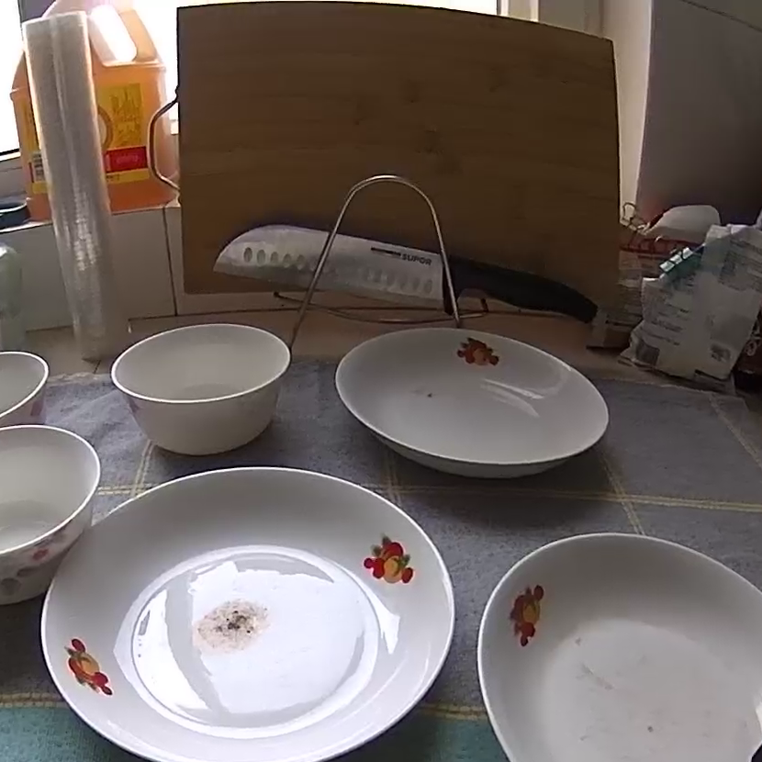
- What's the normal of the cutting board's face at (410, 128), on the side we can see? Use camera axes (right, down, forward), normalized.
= [0.13, 0.17, -0.98]
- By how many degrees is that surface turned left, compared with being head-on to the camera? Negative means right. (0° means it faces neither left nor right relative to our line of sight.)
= -10
